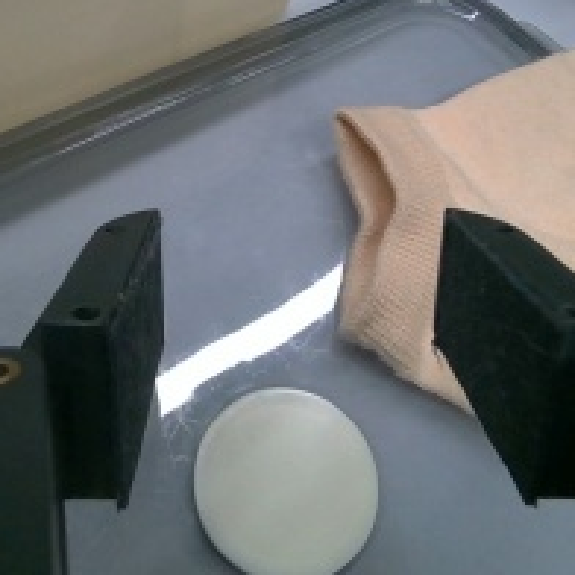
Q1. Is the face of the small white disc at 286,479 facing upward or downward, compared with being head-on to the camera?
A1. Up

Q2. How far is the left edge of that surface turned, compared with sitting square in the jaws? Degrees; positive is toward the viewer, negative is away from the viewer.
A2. 7

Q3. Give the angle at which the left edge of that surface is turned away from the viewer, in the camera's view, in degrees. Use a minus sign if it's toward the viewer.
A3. -12

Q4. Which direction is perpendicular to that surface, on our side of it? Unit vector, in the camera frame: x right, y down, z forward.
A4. (0.20, -0.46, -0.86)

